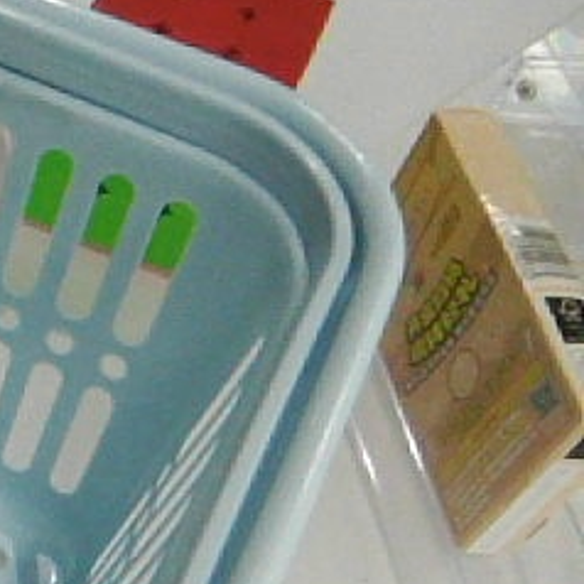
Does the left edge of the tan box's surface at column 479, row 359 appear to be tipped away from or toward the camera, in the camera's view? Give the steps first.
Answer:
Normal (right, down, forward): x=-0.89, y=-0.05, z=-0.45
Result: away
